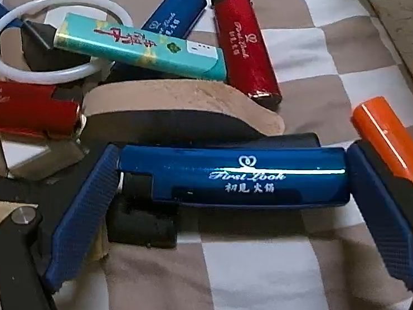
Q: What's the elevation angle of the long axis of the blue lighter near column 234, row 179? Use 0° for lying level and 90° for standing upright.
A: 4°
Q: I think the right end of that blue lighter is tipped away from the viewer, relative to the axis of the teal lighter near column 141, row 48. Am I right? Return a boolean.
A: False
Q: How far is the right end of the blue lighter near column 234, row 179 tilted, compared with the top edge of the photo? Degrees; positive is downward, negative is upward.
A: 3
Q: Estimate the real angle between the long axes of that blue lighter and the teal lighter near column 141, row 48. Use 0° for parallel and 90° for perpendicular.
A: 25°
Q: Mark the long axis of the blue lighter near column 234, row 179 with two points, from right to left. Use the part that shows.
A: column 349, row 181 and column 118, row 168
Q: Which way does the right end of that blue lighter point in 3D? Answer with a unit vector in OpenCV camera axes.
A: x=0.99, y=0.07, z=-0.10
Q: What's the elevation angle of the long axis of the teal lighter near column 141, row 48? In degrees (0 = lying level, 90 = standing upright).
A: 20°
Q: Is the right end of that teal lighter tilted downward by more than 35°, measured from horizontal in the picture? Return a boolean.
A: False
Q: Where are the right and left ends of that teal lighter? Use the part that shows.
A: column 227, row 69 and column 56, row 27
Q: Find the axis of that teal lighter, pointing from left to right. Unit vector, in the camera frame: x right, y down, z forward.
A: x=0.94, y=0.14, z=0.32
